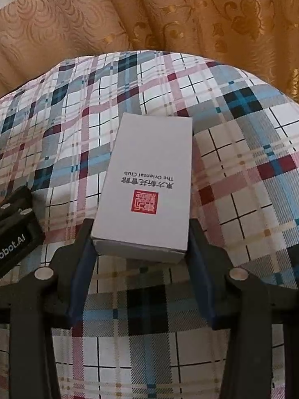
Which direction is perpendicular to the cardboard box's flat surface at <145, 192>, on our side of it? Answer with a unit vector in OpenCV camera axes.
(0.00, -0.46, -0.89)
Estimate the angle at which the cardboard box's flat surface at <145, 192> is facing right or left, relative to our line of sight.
1° left
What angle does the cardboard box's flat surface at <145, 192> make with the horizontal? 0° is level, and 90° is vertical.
22°
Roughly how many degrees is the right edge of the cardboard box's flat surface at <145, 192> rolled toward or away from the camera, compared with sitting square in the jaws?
2° toward
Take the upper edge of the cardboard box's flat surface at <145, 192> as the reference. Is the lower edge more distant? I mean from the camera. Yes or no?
No
